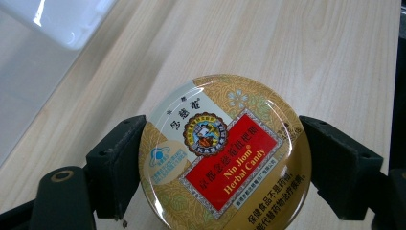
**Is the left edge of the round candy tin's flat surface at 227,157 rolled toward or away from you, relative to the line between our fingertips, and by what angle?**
toward me by 1 degree

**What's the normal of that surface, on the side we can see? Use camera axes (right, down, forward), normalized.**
(0.01, -0.23, -0.97)

